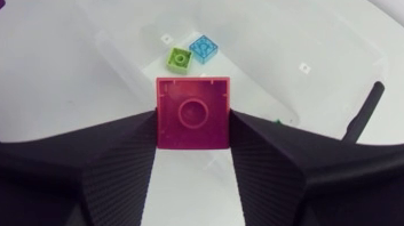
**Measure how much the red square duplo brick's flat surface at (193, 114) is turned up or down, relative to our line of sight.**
Down by 5°.

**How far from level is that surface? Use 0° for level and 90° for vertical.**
24°.

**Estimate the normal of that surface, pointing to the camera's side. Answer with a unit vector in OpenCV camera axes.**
(0.01, 0.09, -1.00)

